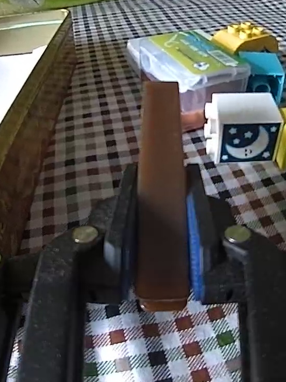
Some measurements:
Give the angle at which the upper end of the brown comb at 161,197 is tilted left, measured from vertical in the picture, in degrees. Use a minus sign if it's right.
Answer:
1
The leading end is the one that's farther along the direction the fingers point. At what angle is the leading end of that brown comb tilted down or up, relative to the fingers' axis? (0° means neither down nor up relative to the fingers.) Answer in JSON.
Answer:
{"direction": "up", "degrees": 31}
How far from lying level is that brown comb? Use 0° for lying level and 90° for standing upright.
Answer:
14 deg
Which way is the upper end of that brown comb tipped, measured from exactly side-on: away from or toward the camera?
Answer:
away
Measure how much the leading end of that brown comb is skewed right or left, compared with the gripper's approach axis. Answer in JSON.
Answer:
{"direction": "left", "degrees": 1}
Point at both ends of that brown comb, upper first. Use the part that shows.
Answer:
159,81 and 163,311
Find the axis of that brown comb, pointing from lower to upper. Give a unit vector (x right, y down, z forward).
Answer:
(0.02, -0.90, 0.44)
